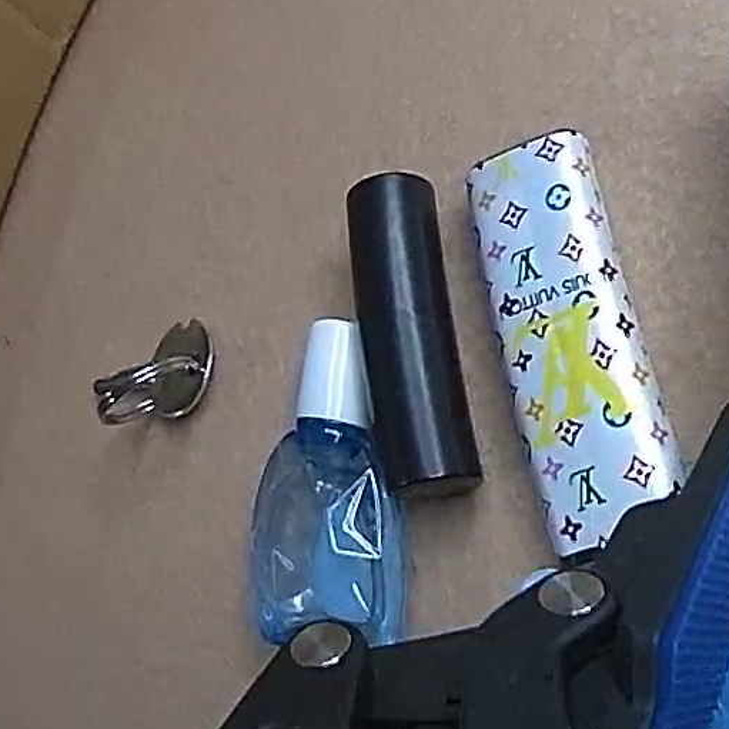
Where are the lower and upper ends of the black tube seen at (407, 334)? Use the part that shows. (434, 494) and (393, 172)
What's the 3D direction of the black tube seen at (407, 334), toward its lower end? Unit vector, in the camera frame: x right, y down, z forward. x=0.11, y=0.96, z=-0.26
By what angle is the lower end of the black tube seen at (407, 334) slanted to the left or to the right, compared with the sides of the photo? Right by 7 degrees
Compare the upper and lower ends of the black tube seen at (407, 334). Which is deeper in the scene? Upper
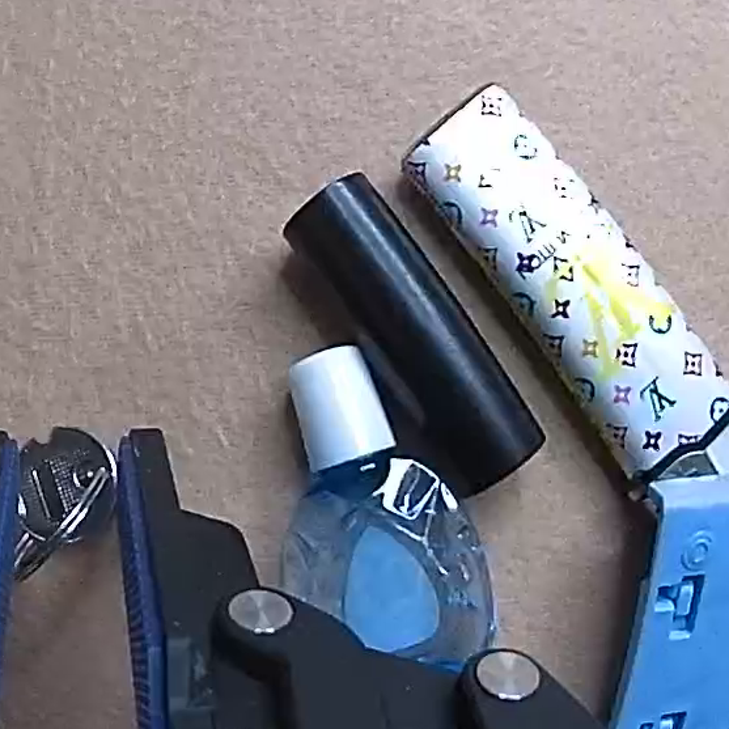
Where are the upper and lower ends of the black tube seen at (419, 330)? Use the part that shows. (324, 187) and (506, 476)
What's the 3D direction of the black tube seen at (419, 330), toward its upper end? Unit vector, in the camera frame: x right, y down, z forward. x=-0.54, y=-0.84, z=0.02
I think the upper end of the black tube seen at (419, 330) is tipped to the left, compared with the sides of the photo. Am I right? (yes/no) Yes
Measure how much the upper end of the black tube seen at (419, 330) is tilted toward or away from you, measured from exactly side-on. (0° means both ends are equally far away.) Away by 1 degree
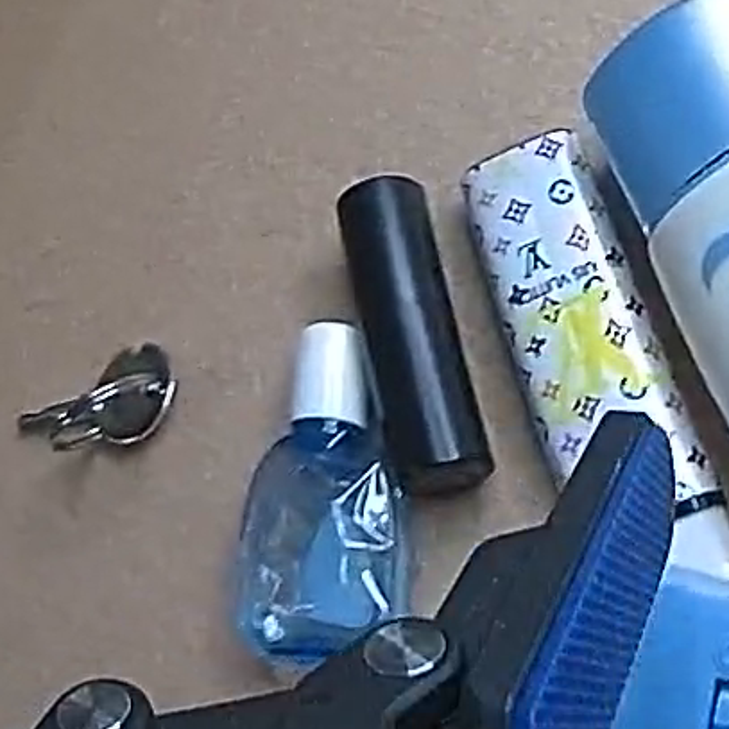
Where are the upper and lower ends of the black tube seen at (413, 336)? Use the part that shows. (379, 175) and (454, 495)
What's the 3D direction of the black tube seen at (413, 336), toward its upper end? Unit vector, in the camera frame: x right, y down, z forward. x=-0.19, y=-0.91, z=0.36
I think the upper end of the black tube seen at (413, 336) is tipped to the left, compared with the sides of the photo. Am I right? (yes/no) Yes
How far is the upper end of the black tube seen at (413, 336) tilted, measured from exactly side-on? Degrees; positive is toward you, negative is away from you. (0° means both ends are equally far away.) -22
